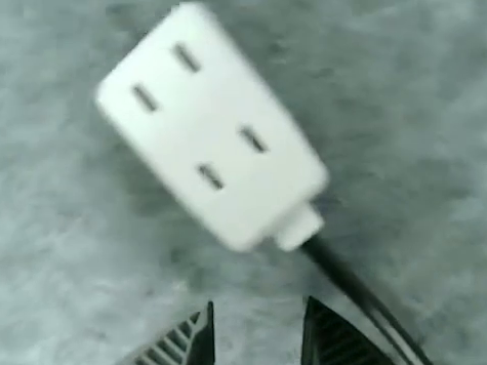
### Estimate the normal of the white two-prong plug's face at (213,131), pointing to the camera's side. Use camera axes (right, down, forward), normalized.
[-0.11, 0.11, -0.99]

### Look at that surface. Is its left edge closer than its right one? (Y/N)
N

